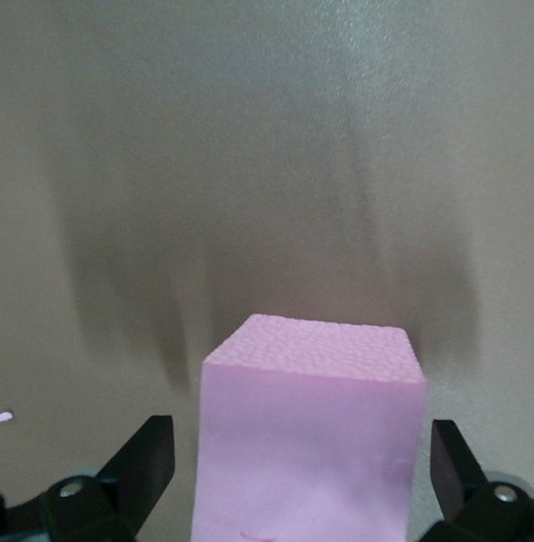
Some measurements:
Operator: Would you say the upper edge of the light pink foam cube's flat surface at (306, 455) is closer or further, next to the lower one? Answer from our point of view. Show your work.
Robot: Normal (right, down, forward): [-0.21, 0.08, -0.98]
Result: Closer.
